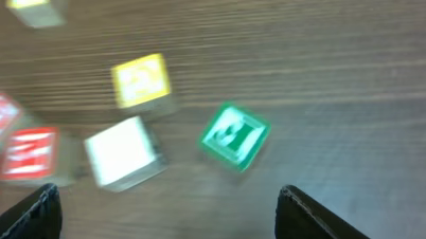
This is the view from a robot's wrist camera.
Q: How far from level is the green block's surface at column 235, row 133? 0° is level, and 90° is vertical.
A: 3°.
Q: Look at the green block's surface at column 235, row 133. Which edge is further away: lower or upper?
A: The upper edge.
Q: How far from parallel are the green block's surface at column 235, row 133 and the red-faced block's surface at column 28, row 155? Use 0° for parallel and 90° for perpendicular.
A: 2°.
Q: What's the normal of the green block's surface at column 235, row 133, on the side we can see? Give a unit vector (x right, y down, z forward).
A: [-0.17, -0.30, -0.94]
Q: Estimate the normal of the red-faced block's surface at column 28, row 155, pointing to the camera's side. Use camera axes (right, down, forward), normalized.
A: [-0.14, -0.31, -0.94]
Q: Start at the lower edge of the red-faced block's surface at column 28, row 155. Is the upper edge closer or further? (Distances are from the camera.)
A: Further.
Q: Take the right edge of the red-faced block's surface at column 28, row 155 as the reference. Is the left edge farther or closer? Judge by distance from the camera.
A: Farther.
